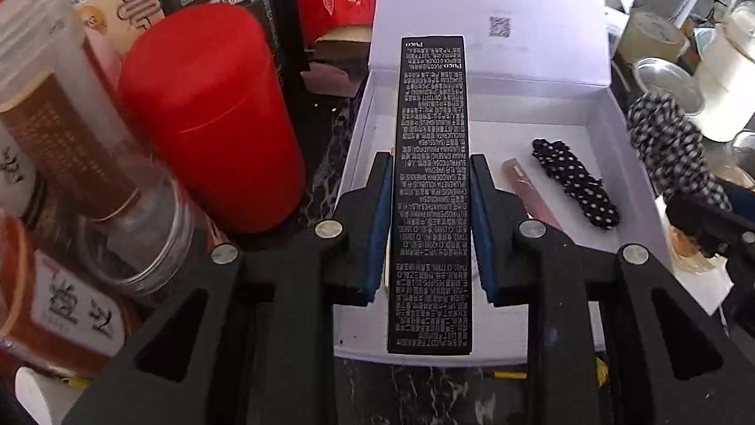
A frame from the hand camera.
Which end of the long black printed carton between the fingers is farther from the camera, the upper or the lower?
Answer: the upper end
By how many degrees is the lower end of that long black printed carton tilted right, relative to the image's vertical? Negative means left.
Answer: -2
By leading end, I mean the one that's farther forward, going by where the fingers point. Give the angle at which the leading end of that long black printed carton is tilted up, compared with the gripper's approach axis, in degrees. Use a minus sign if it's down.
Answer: 43
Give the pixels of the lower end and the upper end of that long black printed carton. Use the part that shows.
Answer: (426, 356) and (434, 36)
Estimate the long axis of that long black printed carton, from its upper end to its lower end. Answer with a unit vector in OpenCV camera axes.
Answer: [-0.08, 0.99, -0.14]
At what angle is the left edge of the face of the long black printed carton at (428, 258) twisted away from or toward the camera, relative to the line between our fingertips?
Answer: away from the camera by 6°
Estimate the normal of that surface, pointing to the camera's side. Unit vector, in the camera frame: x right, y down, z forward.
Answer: [-0.21, -0.12, -0.97]
